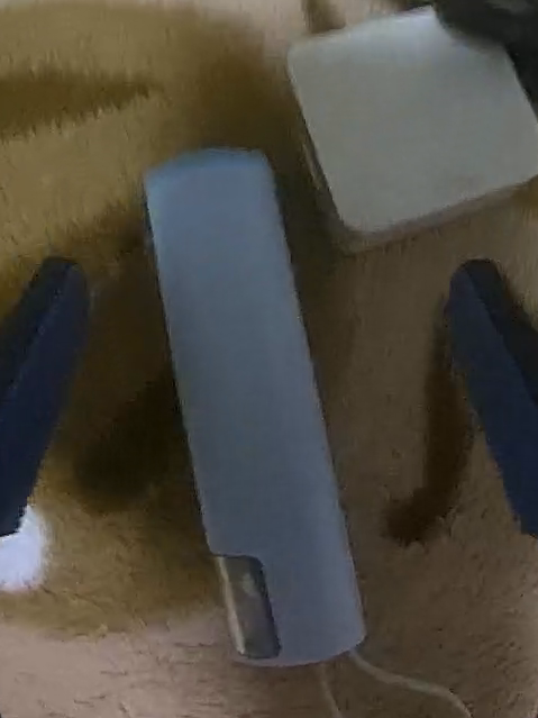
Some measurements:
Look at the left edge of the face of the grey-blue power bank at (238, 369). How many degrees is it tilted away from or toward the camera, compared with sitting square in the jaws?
6 deg away from the camera.

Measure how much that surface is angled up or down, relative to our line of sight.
0 deg.

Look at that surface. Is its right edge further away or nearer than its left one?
Nearer.

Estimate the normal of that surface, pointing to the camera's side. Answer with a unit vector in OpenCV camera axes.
x=-0.10, y=-0.02, z=-0.99

